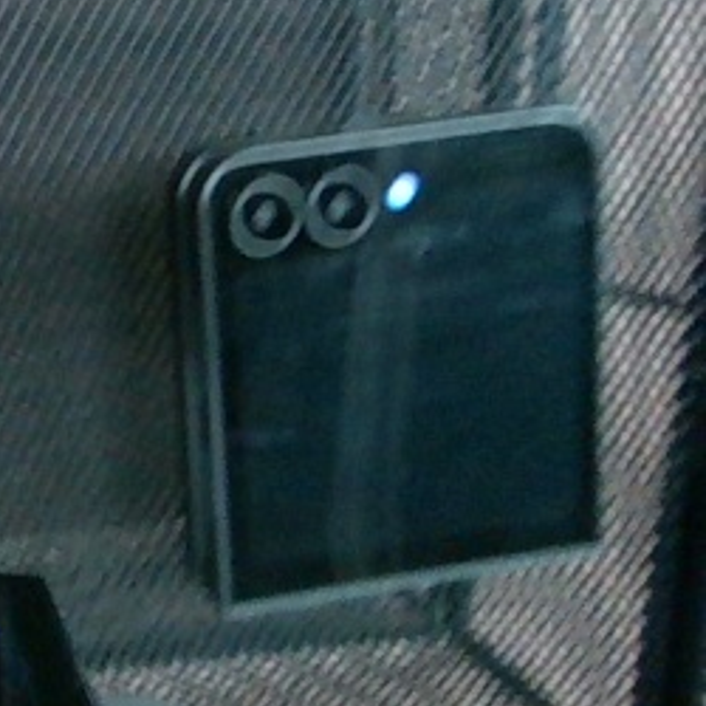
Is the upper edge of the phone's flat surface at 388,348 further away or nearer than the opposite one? Nearer
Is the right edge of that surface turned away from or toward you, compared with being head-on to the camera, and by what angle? 33 degrees away
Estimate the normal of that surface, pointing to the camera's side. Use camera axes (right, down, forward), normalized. [0.51, 0.28, -0.82]
